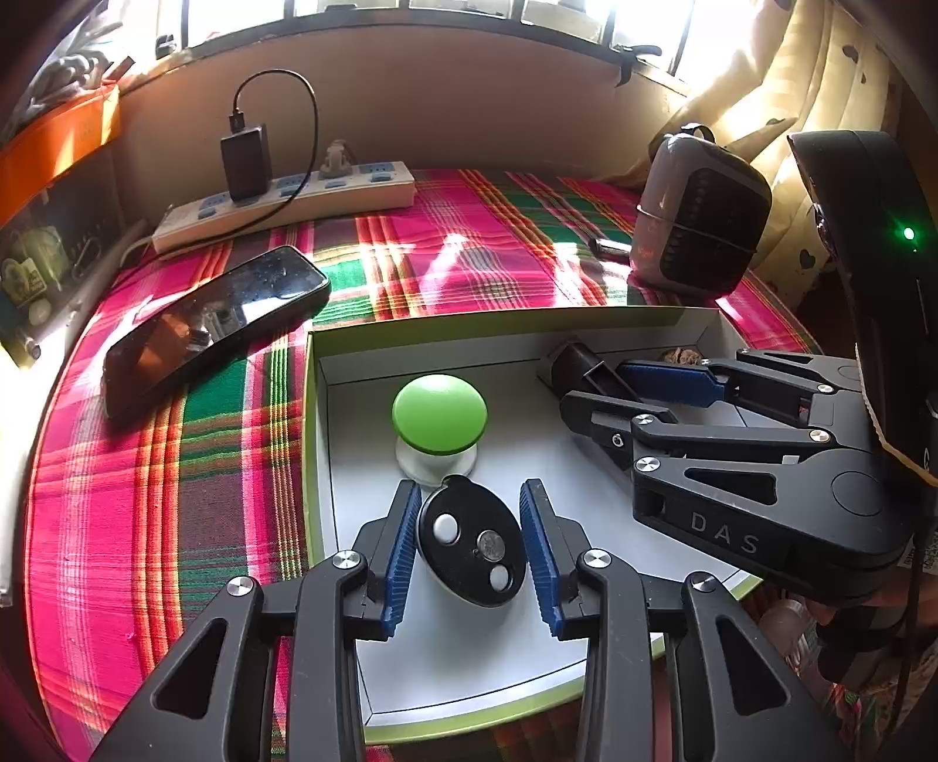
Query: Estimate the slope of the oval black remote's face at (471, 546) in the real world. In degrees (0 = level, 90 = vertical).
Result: 19°.
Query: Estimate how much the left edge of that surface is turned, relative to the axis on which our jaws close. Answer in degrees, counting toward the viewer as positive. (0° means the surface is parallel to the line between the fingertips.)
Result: 24
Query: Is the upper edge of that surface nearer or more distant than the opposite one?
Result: More distant.
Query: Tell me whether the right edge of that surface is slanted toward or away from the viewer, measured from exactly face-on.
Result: Away.
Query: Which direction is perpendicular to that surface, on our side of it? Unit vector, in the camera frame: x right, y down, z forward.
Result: (0.42, -0.64, -0.64)
